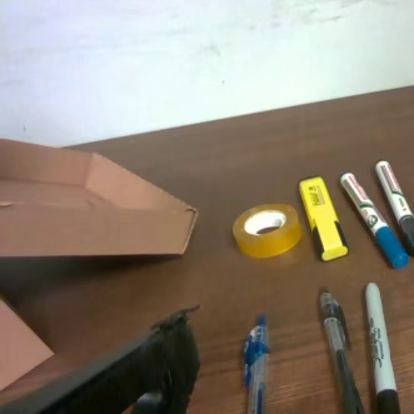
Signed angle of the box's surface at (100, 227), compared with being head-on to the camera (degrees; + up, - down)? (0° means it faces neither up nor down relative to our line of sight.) -20
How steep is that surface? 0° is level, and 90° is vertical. 89 degrees.
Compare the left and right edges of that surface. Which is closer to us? The left edge.
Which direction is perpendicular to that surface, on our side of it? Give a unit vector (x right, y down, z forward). [0.54, 0.29, -0.79]
